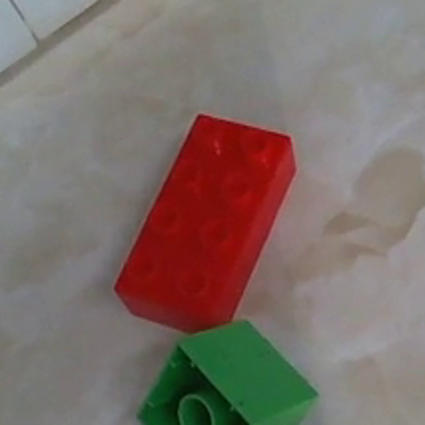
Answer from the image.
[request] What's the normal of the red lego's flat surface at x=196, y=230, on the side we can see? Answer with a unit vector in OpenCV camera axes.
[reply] [-0.18, -0.49, -0.86]
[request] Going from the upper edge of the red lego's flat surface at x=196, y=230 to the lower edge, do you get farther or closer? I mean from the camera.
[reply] closer
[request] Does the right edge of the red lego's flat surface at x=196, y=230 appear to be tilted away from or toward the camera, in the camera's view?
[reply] toward the camera
